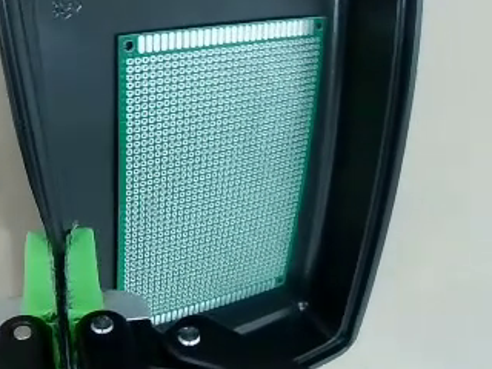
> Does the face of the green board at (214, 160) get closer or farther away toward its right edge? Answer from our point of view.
Farther away
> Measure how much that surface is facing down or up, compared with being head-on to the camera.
Down by 29°
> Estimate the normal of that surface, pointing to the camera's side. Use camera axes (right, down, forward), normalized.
[0.48, 0.47, -0.74]
